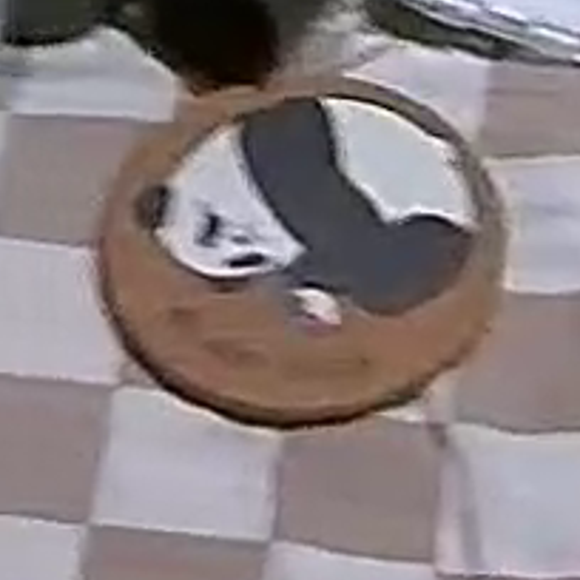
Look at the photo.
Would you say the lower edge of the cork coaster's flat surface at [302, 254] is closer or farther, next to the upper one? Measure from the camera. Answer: closer
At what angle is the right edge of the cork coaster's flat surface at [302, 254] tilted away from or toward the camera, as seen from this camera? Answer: 5 degrees away
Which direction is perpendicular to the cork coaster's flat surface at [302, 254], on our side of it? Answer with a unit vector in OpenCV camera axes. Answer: [0.07, -0.42, -0.91]
